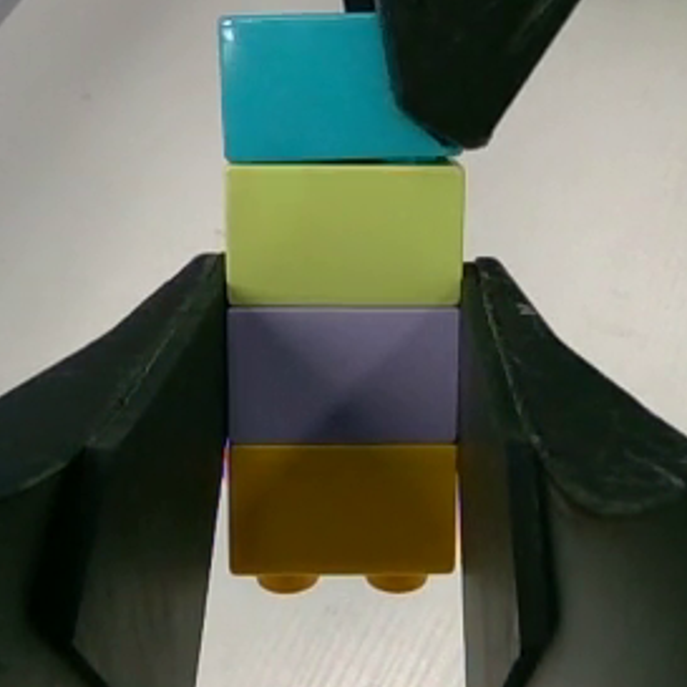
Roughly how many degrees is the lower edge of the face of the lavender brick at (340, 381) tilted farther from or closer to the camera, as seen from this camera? 19° farther
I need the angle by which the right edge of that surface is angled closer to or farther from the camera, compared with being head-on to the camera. 1° closer
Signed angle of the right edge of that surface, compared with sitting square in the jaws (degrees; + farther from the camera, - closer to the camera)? 1
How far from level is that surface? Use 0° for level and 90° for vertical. 44°
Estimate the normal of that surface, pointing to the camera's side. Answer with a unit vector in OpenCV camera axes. x=-0.01, y=0.30, z=-0.96
